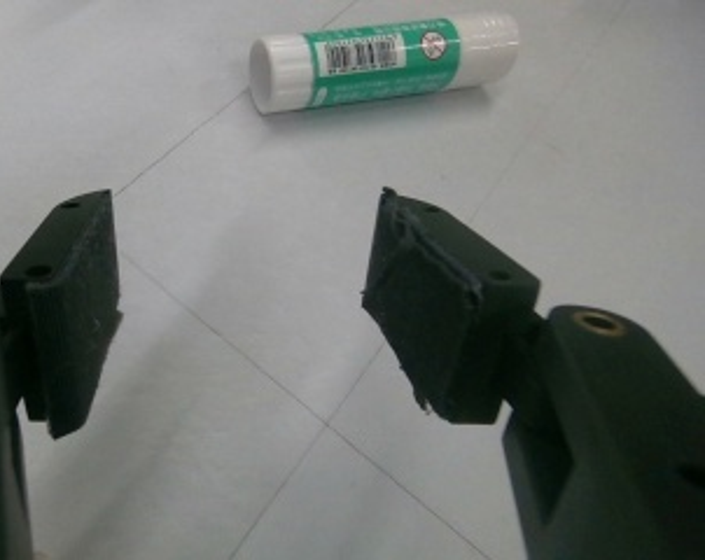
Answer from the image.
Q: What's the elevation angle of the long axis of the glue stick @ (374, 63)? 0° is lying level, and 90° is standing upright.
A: 1°
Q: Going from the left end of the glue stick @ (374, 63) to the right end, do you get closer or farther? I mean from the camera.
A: farther
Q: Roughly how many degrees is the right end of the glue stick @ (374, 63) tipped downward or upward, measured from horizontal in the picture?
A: 7° up
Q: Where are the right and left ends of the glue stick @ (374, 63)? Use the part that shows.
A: (517, 46) and (251, 78)
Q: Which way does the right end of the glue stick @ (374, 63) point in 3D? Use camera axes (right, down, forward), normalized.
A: x=0.88, y=-0.19, z=0.44
